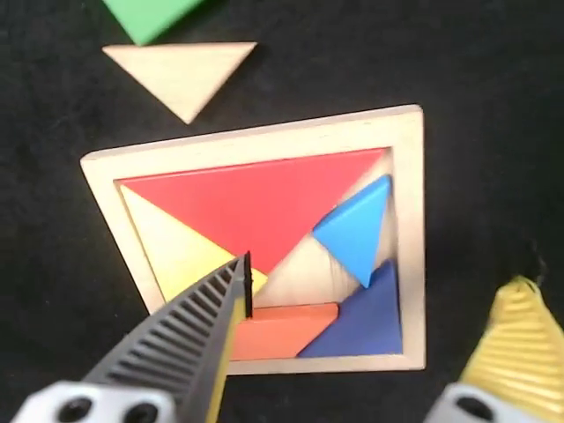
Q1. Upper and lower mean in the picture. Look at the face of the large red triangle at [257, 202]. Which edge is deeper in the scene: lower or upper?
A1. Lower

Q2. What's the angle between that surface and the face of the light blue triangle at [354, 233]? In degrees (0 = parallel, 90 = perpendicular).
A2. 1°

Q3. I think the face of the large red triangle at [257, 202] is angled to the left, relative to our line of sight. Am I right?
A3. Yes

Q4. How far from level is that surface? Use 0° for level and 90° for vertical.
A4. 1°

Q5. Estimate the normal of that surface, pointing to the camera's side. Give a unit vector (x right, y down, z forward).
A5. (-0.07, 0.49, -0.87)

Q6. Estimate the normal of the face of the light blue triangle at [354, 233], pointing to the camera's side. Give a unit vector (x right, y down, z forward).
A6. (-0.05, 0.49, -0.87)

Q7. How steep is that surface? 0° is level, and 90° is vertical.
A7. 1°

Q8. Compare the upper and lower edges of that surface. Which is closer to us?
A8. Upper

